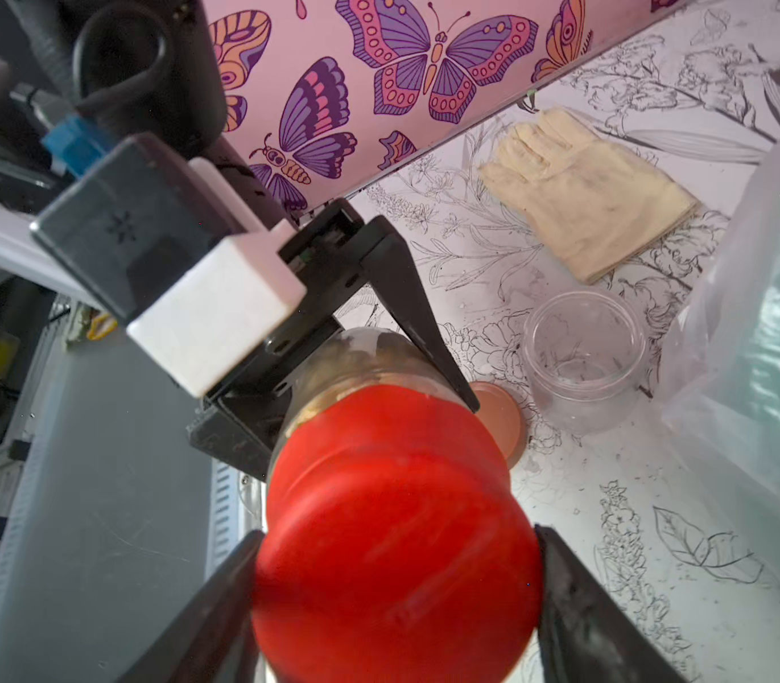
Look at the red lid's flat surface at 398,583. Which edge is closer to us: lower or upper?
The upper edge.

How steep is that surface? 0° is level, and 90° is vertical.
44 deg.

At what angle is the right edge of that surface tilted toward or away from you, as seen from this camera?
Away from me by 4 deg.

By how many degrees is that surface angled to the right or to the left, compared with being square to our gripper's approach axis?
To the right by 4 deg.

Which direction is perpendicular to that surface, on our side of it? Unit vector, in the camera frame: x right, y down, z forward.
x=0.03, y=0.14, z=-0.99

